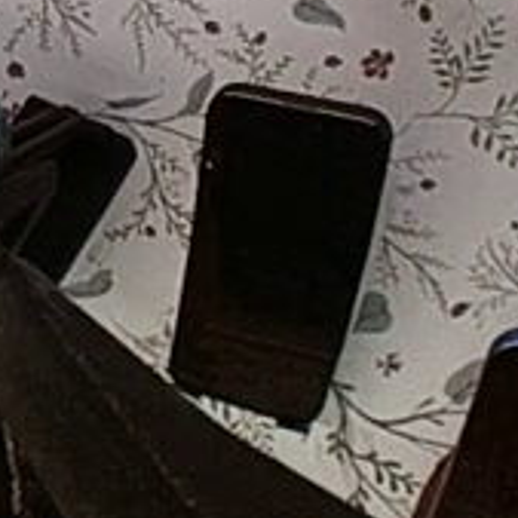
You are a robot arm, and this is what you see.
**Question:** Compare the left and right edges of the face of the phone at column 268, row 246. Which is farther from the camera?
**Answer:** the left edge

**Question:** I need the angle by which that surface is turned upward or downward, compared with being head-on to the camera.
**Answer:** downward by 35 deg

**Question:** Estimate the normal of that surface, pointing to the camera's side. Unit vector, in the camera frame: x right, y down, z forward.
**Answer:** (-0.32, 0.55, -0.77)

